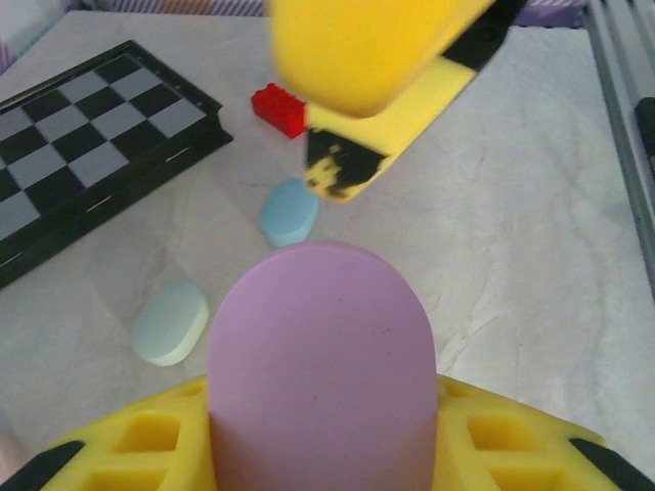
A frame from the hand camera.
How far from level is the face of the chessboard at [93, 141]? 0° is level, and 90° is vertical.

1 degree

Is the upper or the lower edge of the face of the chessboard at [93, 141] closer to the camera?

Lower

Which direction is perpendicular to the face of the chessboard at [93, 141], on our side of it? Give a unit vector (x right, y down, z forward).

(-0.06, -0.55, -0.83)

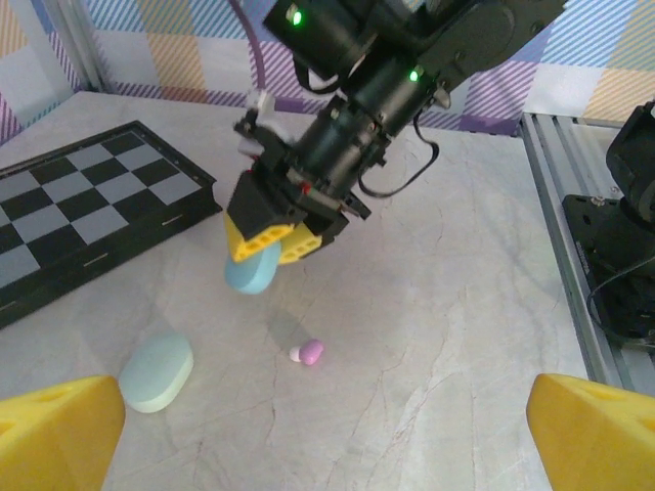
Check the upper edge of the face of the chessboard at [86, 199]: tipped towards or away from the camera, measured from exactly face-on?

Away

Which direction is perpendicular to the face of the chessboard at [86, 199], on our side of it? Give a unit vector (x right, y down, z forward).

(0.02, -0.70, -0.72)

